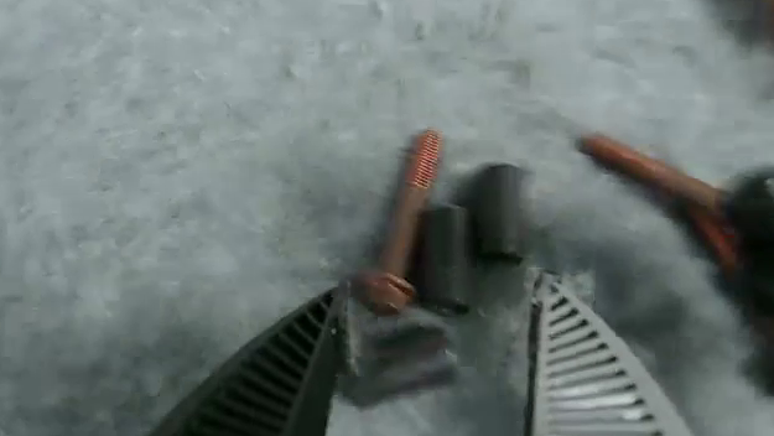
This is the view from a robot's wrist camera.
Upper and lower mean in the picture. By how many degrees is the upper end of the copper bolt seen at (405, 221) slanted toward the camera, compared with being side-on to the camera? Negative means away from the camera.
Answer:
-31
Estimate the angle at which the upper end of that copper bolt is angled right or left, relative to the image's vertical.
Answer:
right by 16°
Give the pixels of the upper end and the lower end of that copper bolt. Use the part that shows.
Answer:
(431, 129) and (380, 312)
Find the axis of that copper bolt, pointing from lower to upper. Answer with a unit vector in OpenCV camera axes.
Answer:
(0.25, -0.83, 0.50)
